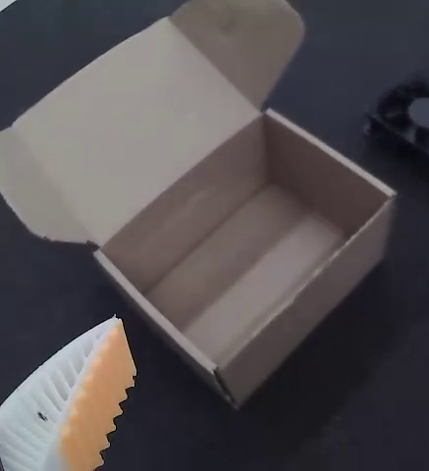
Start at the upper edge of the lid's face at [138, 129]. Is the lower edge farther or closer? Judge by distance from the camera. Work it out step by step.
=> Normal (right, down, forward): x=0.13, y=-0.26, z=-0.96
Result: closer
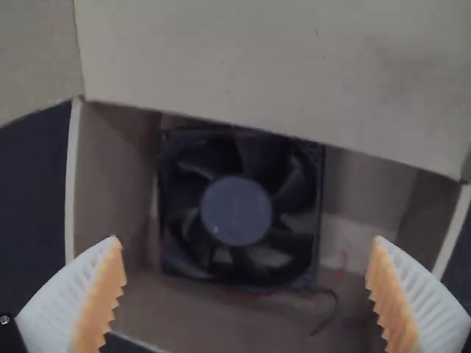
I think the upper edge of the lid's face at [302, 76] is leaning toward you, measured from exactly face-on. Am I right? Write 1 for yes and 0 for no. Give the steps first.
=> Normal (right, down, forward): x=-0.32, y=0.53, z=-0.78
Result: 1
